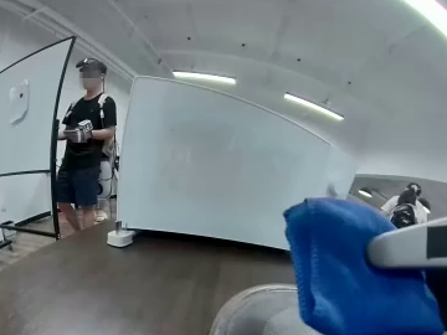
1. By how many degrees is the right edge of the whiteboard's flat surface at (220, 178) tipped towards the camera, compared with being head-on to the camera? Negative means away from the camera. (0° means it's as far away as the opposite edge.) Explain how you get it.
Normal (right, down, forward): (0.25, 0.01, -0.97)
Result: -14
